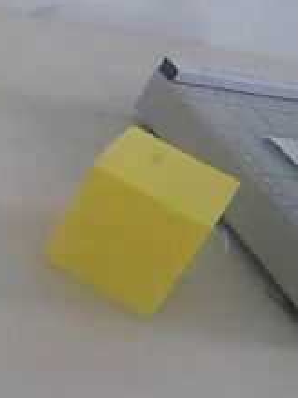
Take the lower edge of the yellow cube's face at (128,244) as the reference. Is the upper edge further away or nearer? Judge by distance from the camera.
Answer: nearer
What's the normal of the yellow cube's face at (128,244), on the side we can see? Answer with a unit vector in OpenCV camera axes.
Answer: [-0.23, 0.39, -0.89]
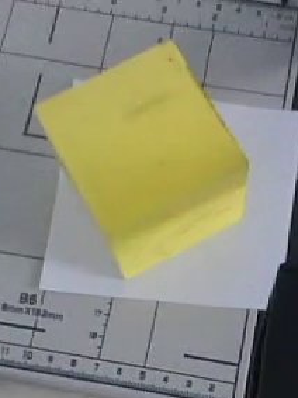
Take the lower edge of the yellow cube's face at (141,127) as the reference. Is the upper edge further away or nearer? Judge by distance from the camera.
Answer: further away
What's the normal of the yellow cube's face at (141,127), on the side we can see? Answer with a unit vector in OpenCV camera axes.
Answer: [-0.10, -0.38, -0.92]
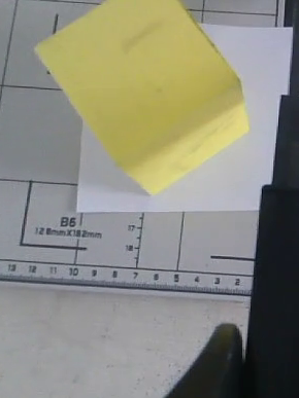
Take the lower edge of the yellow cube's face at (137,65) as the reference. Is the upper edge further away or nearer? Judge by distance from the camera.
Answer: further away
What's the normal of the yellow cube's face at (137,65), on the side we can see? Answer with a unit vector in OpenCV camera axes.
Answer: [-0.26, -0.17, -0.95]
